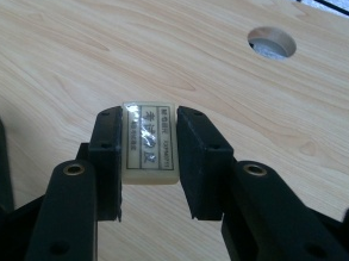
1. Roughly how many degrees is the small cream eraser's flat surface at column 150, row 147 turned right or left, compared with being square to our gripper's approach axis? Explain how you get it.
Normal (right, down, forward): [0.16, -0.41, -0.90]
Fingers: [-0.19, -0.35, 0.92]
Result: Left by 2°.
